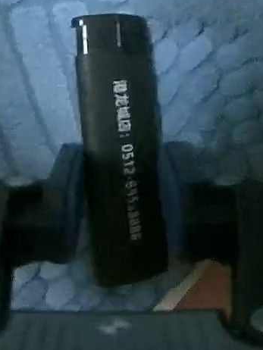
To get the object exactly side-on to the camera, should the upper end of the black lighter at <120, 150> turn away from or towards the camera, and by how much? turn it away from the camera by 10°
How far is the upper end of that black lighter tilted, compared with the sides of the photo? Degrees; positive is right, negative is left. -4
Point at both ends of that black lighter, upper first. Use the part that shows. <111, 13> and <129, 286>
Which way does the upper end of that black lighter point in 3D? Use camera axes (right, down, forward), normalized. x=-0.06, y=-0.98, z=-0.20
